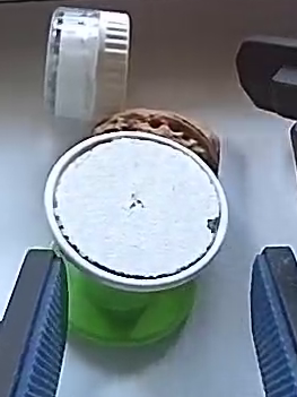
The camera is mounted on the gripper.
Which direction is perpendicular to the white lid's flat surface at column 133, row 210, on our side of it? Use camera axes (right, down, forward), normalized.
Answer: (0.14, -0.56, -0.82)
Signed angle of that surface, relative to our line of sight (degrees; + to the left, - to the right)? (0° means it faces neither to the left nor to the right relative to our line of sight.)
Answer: -8
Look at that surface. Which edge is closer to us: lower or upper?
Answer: Lower.
